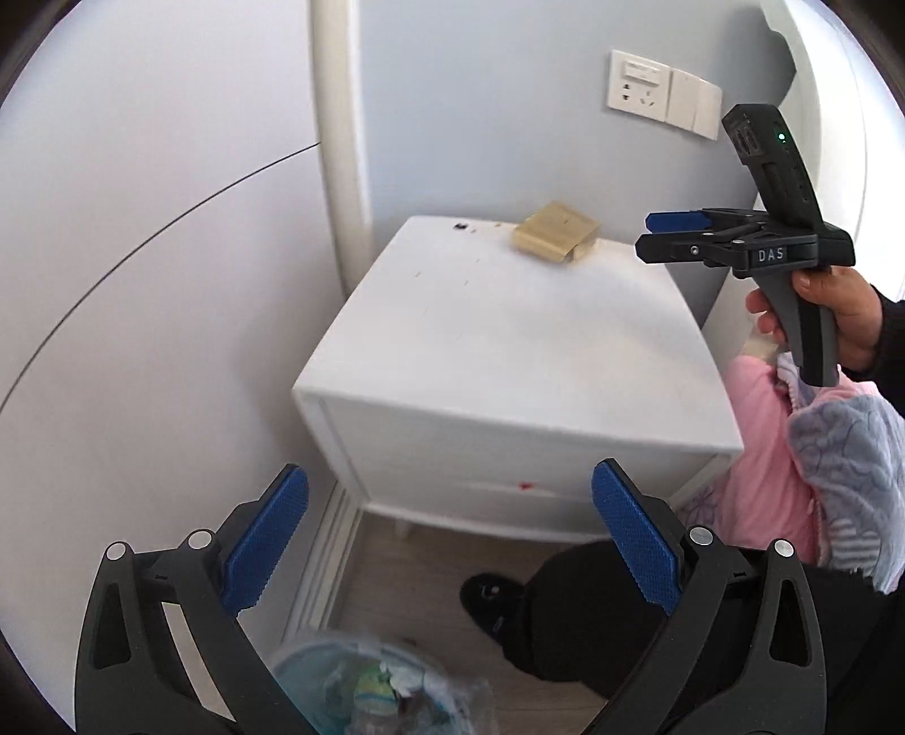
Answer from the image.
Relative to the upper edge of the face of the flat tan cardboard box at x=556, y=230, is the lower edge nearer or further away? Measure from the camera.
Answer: nearer
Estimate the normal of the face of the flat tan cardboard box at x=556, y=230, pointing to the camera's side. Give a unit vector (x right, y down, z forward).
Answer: (-0.01, -0.54, -0.84)
